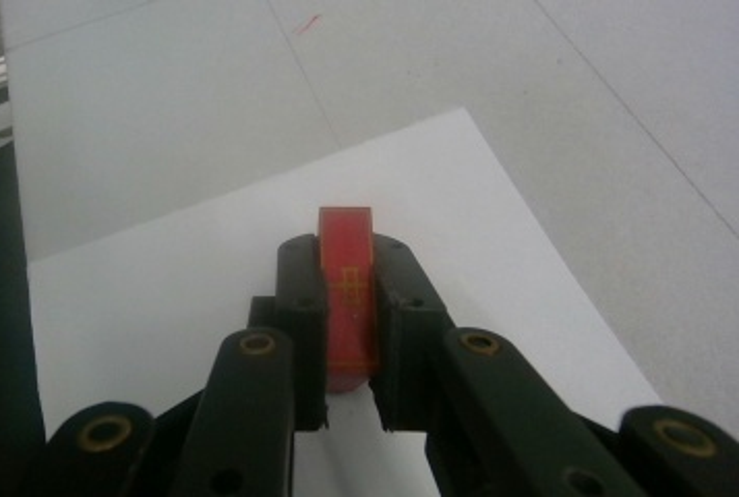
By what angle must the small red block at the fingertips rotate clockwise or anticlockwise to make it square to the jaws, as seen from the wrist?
turn it clockwise by 2 deg
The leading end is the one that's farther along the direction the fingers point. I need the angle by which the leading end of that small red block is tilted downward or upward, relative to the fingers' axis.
up by 52 deg
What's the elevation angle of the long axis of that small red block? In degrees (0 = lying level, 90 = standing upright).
3 deg
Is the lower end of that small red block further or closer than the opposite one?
closer
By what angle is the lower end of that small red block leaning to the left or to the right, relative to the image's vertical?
right by 4 deg
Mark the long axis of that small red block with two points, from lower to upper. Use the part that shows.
(356, 390) and (343, 206)
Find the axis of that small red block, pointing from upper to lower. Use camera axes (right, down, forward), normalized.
x=0.09, y=0.93, z=-0.35
